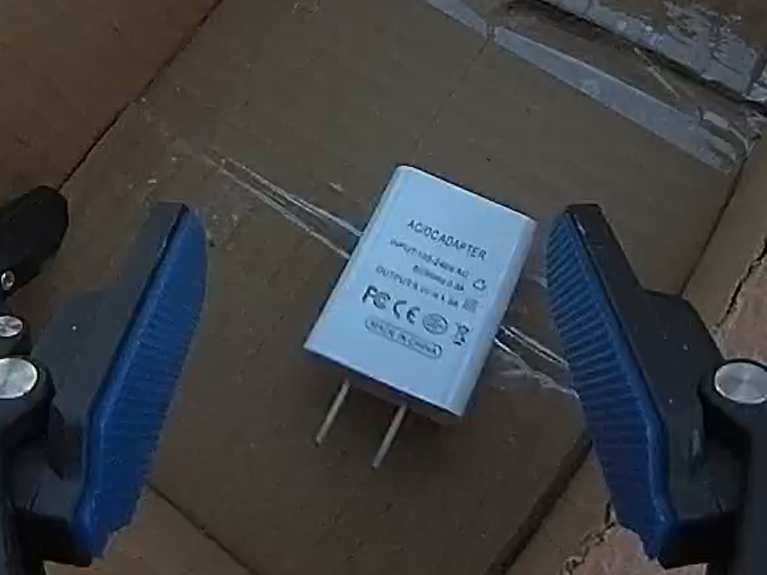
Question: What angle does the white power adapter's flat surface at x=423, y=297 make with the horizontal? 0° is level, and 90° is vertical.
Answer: 7 degrees

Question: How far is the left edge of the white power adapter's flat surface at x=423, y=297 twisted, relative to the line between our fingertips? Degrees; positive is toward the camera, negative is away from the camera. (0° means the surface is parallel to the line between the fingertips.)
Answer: -3

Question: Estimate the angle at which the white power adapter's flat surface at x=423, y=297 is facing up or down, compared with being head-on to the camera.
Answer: 15 degrees up

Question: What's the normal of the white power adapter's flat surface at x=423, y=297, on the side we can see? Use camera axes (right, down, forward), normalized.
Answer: x=-0.03, y=-0.27, z=-0.96

